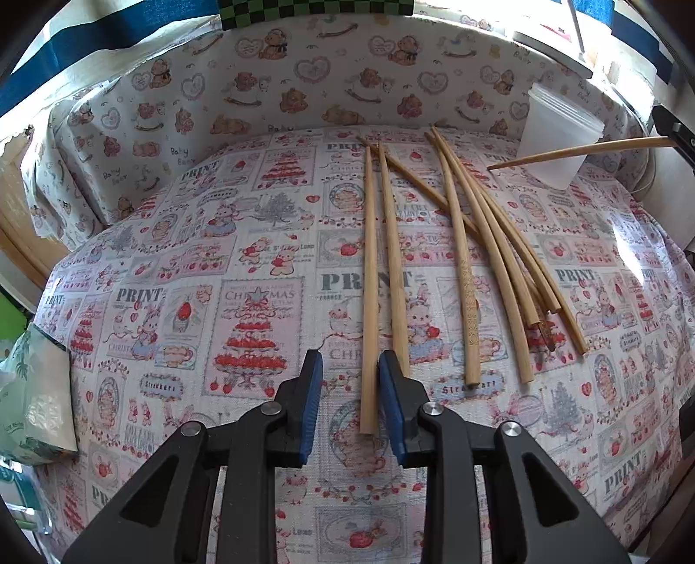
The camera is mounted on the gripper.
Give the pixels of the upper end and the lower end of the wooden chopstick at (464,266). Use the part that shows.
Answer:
(440,149) and (472,385)
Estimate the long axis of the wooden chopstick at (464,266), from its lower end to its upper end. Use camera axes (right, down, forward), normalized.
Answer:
x=0.13, y=-0.85, z=0.51
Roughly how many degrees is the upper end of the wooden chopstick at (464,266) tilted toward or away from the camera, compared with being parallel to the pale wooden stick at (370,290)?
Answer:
0°
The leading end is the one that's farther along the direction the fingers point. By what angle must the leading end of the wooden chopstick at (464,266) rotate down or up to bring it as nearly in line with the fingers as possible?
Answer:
turn it down by 45°
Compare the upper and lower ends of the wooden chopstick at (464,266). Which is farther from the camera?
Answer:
the upper end
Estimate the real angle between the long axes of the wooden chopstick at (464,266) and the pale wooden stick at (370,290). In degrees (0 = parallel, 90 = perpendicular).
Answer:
5°
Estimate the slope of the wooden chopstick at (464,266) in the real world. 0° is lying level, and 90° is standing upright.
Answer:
2°
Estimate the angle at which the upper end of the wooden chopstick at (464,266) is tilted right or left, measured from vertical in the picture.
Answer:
left by 8°
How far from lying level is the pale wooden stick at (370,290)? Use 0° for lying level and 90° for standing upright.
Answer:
1°
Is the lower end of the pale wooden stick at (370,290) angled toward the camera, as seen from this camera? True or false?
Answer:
true
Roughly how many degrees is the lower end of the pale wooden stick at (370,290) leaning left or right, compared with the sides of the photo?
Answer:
0°
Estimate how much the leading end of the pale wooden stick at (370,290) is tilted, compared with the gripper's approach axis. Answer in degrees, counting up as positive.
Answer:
43
